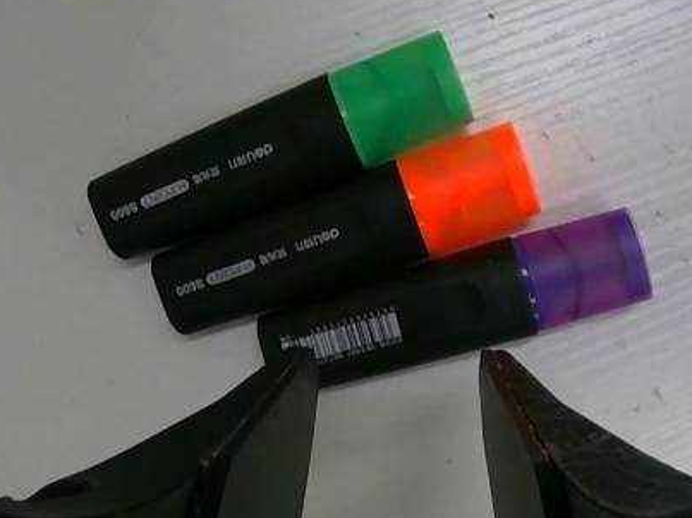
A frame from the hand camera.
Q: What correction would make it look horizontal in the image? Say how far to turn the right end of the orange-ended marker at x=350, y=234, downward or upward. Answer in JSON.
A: {"turn": "down", "degrees": 21}
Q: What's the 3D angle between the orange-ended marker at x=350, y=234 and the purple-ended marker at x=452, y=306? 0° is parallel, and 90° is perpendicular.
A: 3 deg.
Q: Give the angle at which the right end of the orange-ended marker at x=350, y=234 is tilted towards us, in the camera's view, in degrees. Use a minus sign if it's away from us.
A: 10
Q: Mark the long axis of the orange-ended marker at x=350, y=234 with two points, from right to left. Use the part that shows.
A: x=530, y=166 and x=163, y=305
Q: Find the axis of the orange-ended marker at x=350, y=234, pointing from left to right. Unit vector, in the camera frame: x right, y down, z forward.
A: (0.92, -0.35, -0.18)
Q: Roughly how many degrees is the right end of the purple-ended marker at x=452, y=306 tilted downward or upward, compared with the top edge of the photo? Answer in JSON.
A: {"direction": "up", "degrees": 17}
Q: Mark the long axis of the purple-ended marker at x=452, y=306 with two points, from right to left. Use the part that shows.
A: x=642, y=248 and x=265, y=363
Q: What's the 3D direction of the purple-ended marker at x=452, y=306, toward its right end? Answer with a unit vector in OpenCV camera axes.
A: (0.94, -0.30, -0.18)
